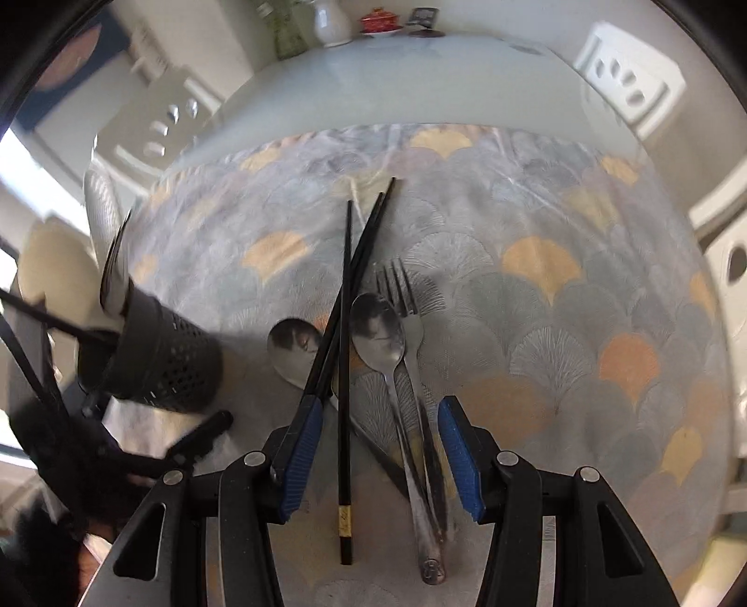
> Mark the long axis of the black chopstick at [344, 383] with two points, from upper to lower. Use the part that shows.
[349, 200] and [347, 564]
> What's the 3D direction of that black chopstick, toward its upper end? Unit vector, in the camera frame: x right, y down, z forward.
[-0.01, -0.91, 0.42]
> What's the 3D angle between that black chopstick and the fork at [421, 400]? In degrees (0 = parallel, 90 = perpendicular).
7 degrees
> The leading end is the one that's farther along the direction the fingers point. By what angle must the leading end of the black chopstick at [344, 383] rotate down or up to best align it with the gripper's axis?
Turn it 56 degrees down
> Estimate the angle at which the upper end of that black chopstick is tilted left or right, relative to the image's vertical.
0 degrees
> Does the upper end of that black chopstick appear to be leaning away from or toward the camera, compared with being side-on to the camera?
Away from the camera
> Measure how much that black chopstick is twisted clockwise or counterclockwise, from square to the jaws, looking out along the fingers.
1 degree counterclockwise
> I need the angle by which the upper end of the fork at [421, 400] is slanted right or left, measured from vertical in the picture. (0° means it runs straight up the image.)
9 degrees left
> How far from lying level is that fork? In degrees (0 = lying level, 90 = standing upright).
0 degrees
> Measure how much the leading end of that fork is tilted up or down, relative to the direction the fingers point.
55 degrees up
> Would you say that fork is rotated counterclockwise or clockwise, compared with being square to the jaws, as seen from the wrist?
Counterclockwise
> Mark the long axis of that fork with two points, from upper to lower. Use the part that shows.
[395, 258] and [440, 541]
